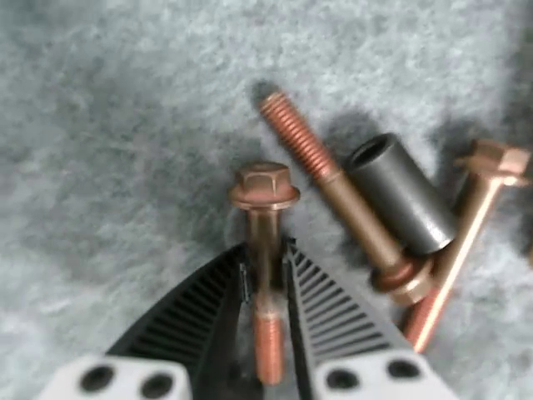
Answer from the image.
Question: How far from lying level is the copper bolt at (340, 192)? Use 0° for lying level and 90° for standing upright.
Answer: 2°

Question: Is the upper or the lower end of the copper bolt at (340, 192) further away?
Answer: lower

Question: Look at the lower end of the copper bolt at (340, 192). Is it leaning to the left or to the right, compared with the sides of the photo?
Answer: right

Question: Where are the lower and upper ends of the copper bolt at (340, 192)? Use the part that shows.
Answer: (418, 300) and (267, 92)

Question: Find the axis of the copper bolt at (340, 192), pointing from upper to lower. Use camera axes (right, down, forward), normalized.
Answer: [0.60, 0.77, 0.21]

